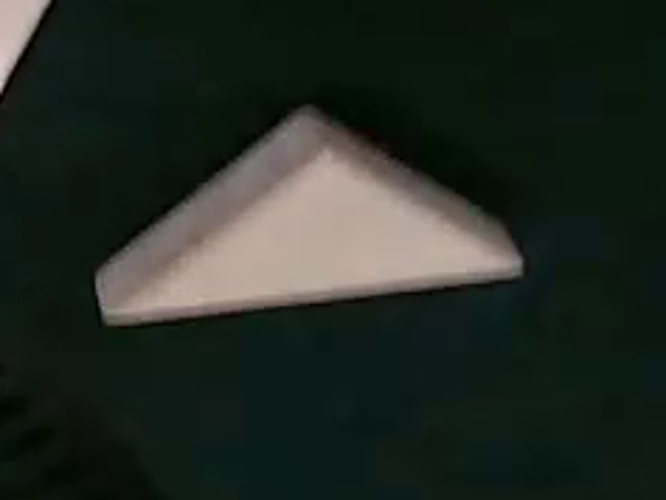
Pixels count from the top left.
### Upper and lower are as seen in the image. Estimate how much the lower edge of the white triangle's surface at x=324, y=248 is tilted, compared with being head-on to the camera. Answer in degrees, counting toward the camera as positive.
-50

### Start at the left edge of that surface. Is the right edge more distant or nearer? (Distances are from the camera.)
More distant

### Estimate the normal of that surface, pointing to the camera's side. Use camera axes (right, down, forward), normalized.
[0.21, 0.75, -0.63]

